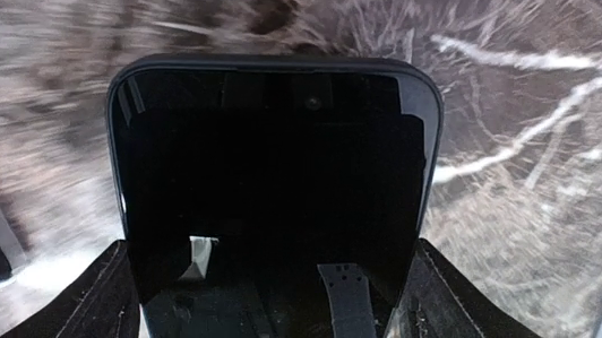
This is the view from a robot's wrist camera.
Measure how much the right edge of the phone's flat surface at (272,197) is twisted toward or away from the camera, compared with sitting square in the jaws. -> 0°.
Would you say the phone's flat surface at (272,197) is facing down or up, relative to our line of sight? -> Down.
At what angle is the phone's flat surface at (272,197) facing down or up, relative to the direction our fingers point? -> 24° up.
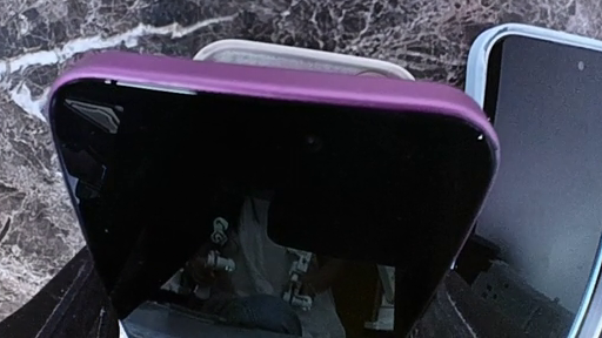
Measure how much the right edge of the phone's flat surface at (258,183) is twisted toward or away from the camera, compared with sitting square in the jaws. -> 6° toward.
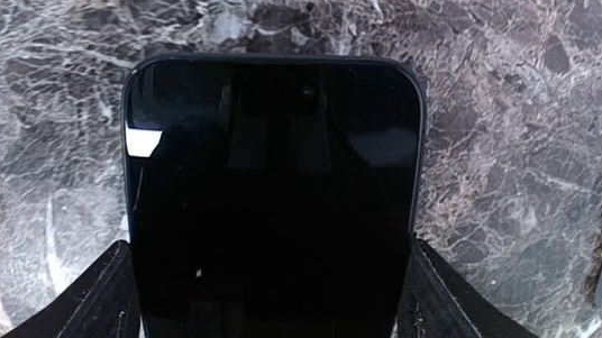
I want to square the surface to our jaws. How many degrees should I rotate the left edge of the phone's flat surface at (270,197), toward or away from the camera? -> Turn it 1° away from the camera.
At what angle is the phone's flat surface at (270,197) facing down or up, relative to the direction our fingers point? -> 31° up.
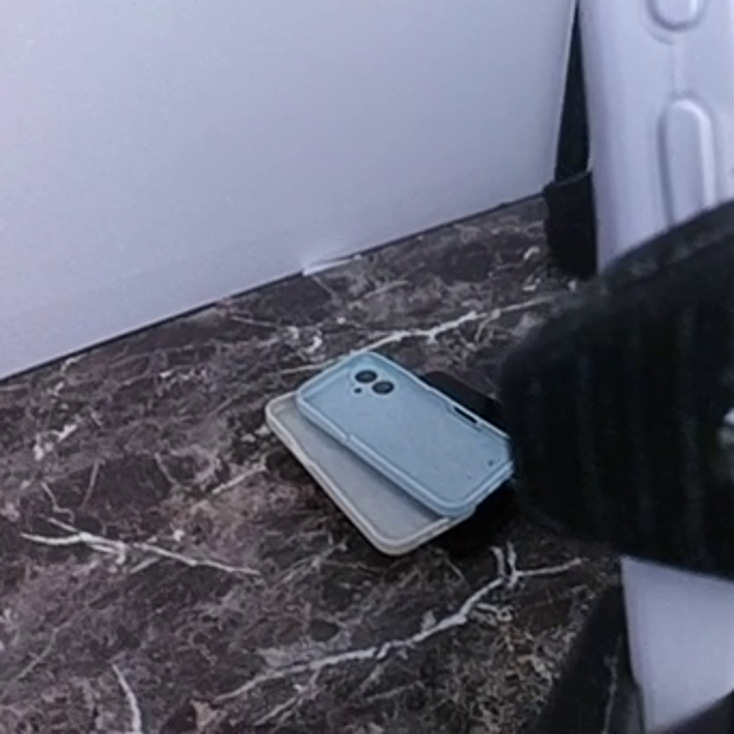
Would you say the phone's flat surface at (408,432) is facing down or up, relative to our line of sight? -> Up.
